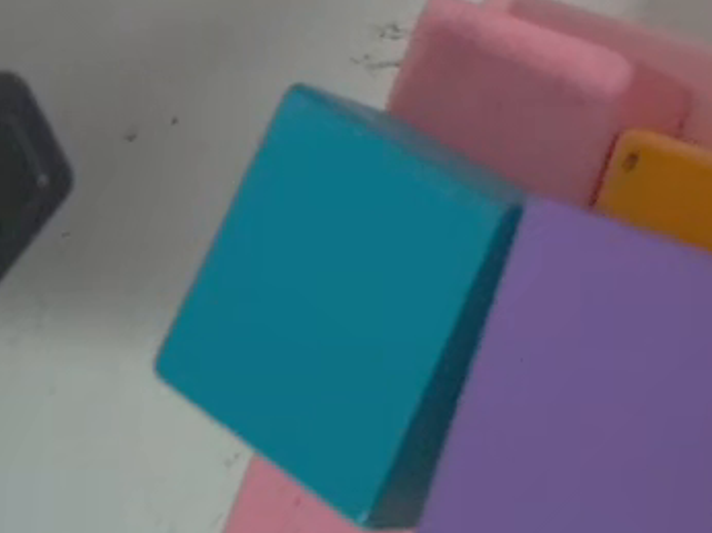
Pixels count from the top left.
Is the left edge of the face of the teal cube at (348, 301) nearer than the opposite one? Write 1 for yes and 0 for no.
0

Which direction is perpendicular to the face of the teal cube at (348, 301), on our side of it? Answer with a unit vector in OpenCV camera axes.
(-0.58, -0.14, -0.80)

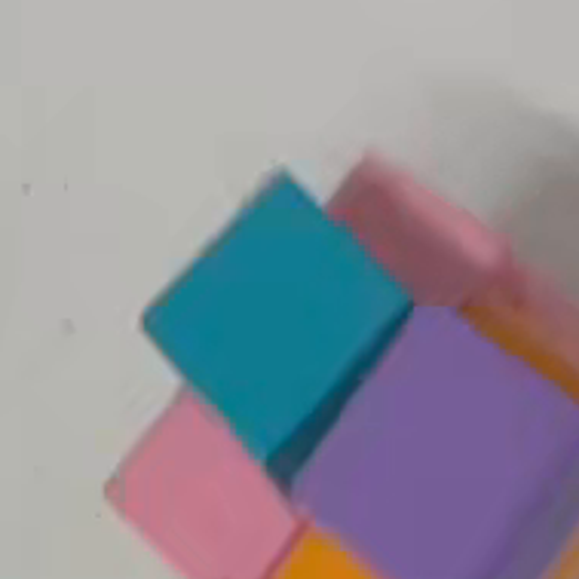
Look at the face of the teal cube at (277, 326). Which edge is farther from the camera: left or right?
The left edge.

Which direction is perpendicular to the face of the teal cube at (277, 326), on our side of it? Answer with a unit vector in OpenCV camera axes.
(-0.22, -0.52, -0.83)

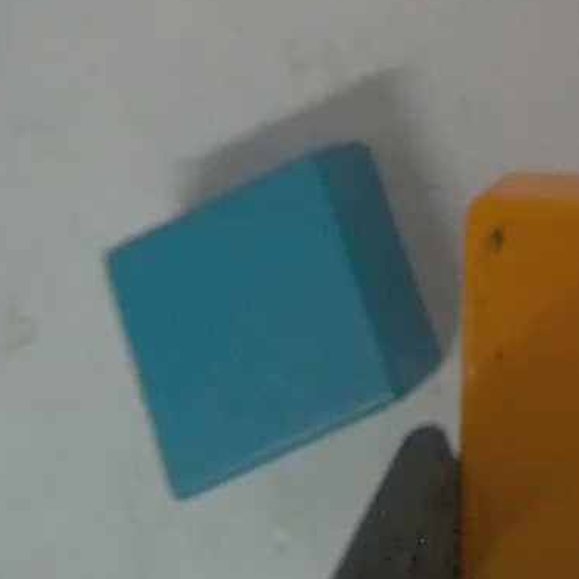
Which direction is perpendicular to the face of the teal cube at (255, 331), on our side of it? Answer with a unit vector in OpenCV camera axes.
(-0.38, 0.21, -0.90)

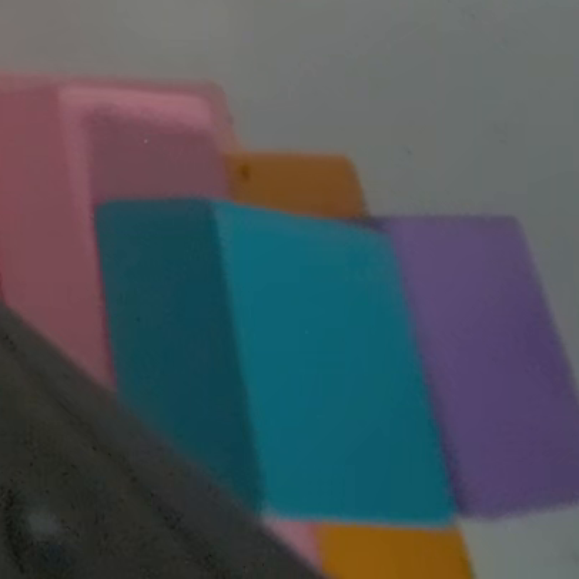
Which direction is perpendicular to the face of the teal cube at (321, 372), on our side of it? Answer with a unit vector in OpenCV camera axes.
(0.81, -0.11, -0.58)

